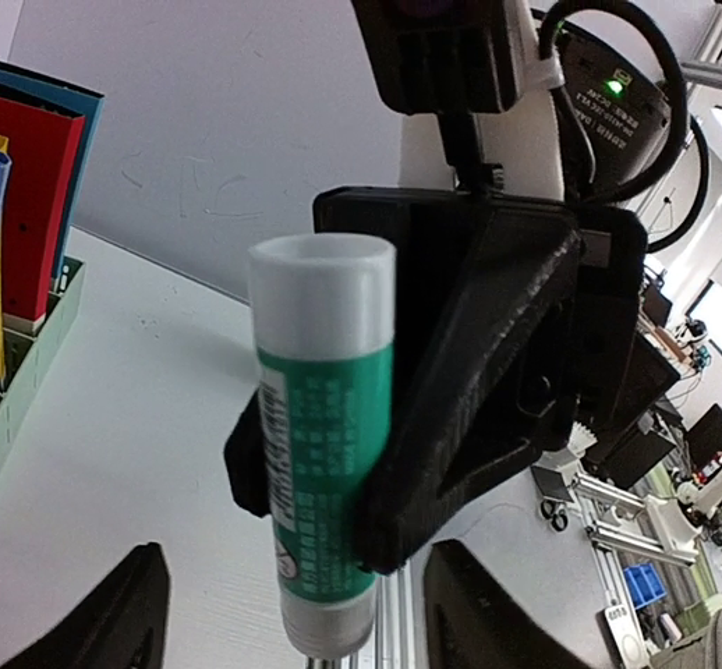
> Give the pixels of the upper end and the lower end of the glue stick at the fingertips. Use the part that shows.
(x=322, y=234) and (x=318, y=659)
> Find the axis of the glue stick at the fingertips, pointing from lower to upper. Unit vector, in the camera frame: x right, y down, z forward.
(0.03, -0.94, -0.34)
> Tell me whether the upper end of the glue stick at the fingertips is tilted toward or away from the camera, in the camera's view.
Toward the camera
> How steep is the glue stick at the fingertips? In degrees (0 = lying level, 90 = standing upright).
60°
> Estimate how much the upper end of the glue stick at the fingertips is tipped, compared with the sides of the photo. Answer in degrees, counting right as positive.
1
